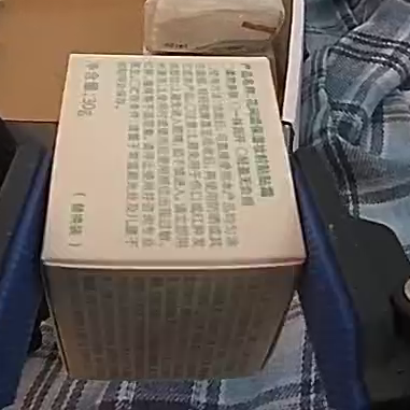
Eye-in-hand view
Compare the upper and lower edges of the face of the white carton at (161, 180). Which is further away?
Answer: upper
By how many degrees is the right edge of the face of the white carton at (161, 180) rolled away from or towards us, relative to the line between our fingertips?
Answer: 0 degrees
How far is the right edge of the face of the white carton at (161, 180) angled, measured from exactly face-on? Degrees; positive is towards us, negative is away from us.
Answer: -1
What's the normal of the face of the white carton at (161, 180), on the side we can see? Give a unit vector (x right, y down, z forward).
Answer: (0.05, -0.59, -0.80)
